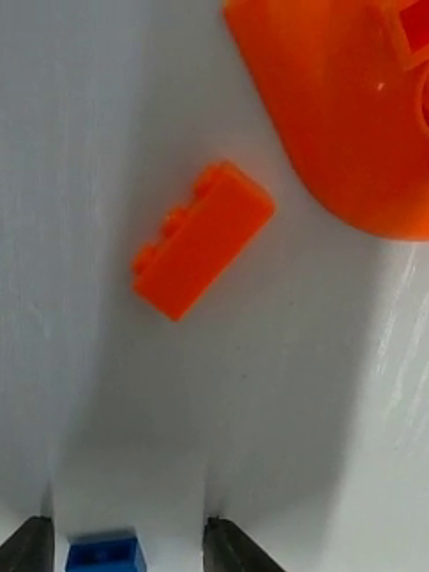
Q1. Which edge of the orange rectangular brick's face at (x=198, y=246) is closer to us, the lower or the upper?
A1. upper

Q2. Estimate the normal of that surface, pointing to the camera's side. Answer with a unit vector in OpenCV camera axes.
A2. [0.00, 0.34, -0.94]

